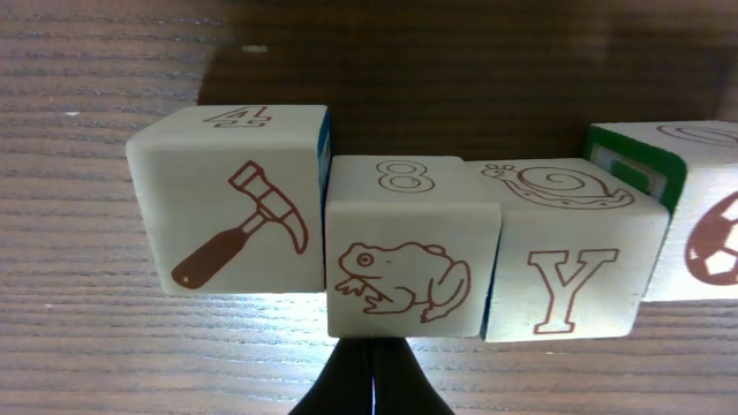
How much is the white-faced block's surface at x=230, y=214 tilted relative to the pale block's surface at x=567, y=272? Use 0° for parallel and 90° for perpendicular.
0 degrees

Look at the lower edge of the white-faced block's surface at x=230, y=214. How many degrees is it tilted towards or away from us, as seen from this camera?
away by 25 degrees

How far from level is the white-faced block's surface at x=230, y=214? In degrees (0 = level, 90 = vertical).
1 degree

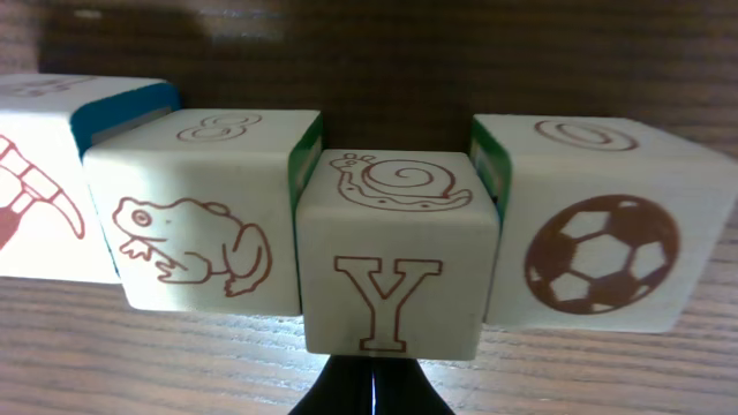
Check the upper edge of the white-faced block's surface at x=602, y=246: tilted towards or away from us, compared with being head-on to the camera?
towards

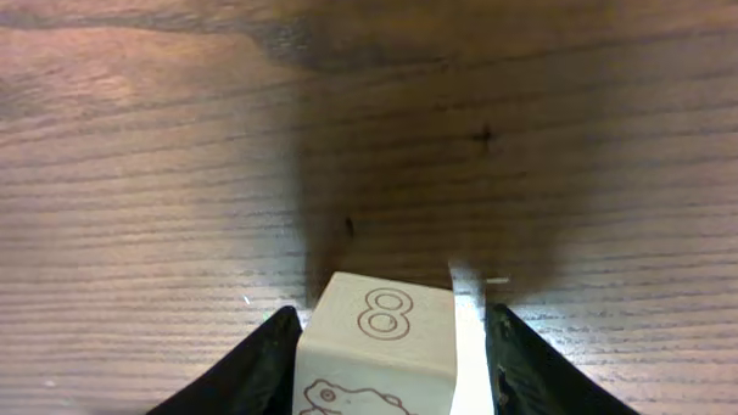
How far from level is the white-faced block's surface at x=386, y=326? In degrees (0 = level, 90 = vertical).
84 degrees

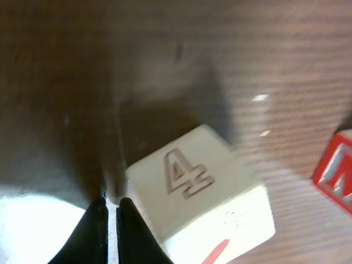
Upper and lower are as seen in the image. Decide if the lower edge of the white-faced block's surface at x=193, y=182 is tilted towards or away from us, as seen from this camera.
towards

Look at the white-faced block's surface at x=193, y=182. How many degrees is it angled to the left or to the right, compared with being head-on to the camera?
left by 13 degrees

